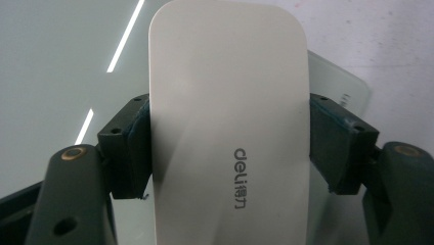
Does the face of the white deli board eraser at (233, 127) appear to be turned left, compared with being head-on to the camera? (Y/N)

N

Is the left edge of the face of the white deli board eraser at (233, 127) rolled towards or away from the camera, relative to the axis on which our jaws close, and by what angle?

5 deg towards

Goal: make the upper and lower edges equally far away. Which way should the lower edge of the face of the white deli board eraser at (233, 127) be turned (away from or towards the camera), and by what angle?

turn it 5 deg towards the camera

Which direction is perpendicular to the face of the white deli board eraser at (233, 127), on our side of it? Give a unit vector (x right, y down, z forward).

x=0.09, y=0.07, z=-0.99

